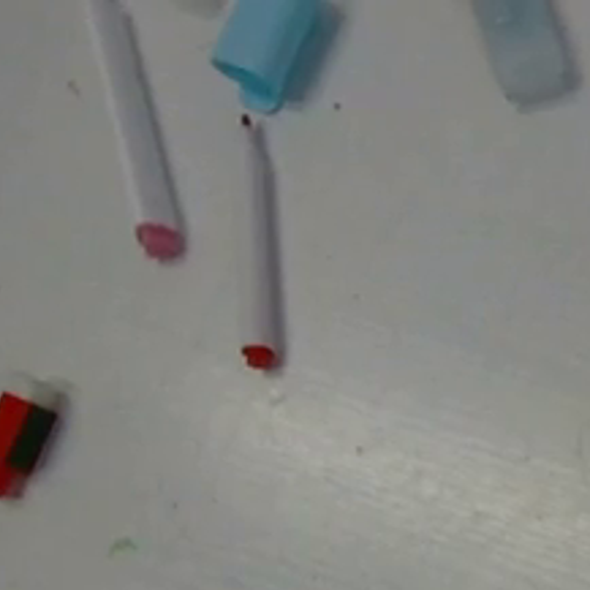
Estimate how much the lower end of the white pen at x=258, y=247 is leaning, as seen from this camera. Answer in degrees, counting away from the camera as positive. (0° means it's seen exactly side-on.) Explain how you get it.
Ends: lower x=262, y=368; upper x=255, y=117
Axis, upper to lower (right, down, forward): (-0.03, 0.90, -0.44)
Result: -29
